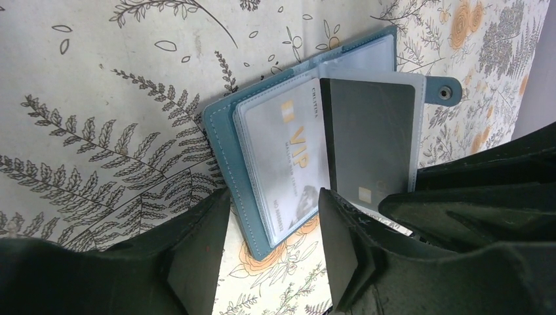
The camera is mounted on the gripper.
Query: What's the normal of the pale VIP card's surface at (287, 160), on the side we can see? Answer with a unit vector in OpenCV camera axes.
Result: x=0.63, y=0.28, z=-0.72
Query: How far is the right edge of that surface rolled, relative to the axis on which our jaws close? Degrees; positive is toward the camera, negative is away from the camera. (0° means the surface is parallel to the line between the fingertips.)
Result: -39
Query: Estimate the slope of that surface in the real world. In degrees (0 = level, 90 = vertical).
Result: 1°
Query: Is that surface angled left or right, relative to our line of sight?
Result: Right
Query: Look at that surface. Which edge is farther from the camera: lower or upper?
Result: The lower edge
